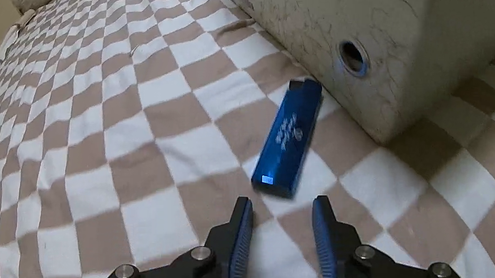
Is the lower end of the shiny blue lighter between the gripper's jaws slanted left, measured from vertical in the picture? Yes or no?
Yes.
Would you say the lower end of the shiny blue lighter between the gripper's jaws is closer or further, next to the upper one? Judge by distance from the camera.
Closer.
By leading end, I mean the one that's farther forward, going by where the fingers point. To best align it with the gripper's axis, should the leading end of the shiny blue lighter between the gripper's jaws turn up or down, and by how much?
Turn it down by 40 degrees.
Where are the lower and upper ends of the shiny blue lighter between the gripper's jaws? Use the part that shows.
(269,193) and (309,78)
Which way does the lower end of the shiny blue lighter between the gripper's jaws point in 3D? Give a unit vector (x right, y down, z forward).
[-0.36, 0.78, -0.51]
